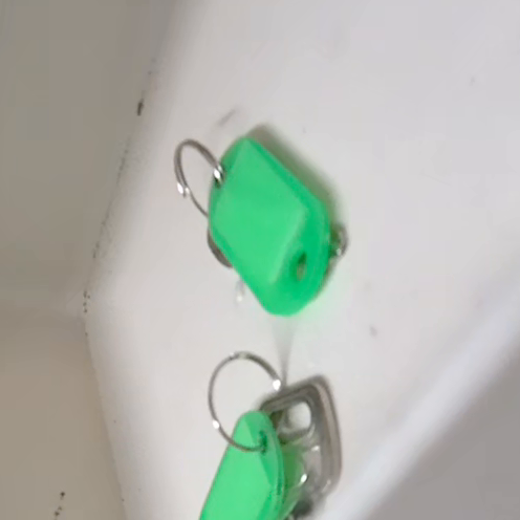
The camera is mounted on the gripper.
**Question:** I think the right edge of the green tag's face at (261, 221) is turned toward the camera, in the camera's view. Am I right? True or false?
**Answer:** True.

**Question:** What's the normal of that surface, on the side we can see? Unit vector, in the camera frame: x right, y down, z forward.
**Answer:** (-0.80, -0.16, -0.58)

